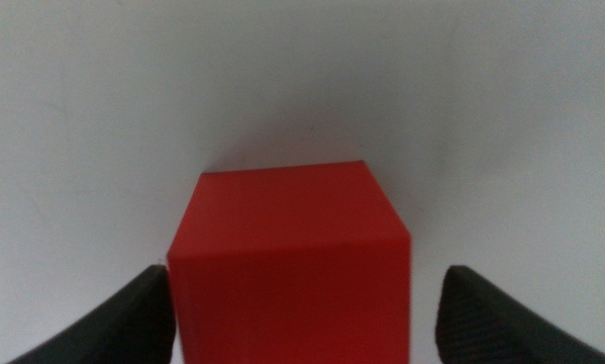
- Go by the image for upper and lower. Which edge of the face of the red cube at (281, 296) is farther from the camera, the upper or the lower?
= Lower.
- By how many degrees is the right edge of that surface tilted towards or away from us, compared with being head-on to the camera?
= 6 deg away.
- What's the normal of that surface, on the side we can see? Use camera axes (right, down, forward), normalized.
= x=0.13, y=0.31, z=-0.94
